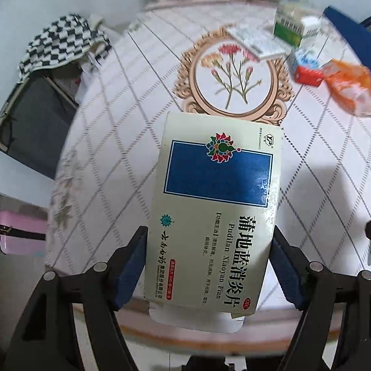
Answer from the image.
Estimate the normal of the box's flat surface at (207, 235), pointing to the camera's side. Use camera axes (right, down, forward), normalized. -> [-0.10, -0.06, -0.99]
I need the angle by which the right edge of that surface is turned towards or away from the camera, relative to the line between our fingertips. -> 1° towards.
